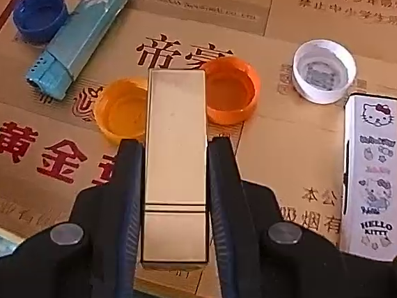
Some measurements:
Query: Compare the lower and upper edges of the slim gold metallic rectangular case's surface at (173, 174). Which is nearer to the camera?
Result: lower
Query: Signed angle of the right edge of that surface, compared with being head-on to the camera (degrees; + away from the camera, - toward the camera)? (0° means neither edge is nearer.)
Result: -4
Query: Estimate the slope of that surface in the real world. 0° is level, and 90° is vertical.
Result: 7°
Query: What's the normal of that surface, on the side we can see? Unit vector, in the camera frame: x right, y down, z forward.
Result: x=-0.02, y=-0.37, z=-0.93
